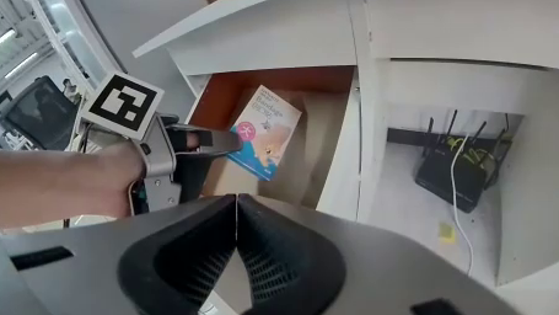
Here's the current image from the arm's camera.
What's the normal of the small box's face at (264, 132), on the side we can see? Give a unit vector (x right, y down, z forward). [0.46, -0.08, -0.89]
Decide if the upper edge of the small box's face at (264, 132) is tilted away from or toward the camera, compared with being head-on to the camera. Away.
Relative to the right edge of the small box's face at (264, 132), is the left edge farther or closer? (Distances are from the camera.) Closer.
